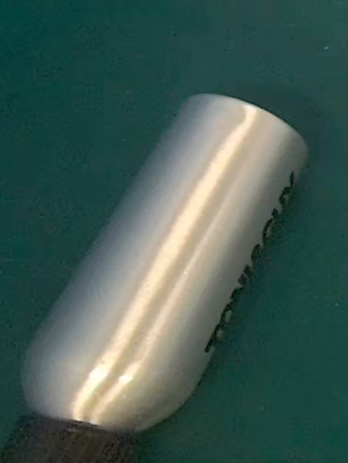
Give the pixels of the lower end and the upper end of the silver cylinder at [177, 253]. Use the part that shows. [93, 426] and [250, 104]
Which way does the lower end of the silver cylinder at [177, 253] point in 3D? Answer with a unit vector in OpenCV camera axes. [-0.36, 0.90, -0.23]
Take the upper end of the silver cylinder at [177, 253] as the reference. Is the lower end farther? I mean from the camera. No
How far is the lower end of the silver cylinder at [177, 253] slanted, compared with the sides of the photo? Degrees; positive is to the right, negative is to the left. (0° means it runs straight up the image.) -26
